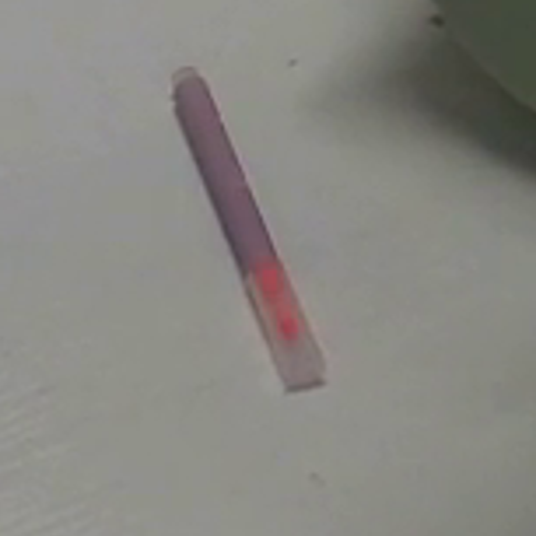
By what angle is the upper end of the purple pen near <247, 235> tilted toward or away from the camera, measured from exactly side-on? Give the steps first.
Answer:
Ends: upper <180, 71>; lower <310, 388>
Axis, lower to upper (right, down, forward): [-0.34, -0.77, 0.55]
Result: Away from the camera by 35 degrees.
